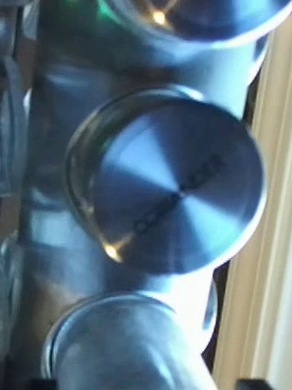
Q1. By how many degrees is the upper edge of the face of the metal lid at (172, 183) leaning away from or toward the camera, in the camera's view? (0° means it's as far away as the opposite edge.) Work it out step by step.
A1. Normal (right, down, forward): [0.13, 0.03, -0.99]
Result: 1° toward the camera

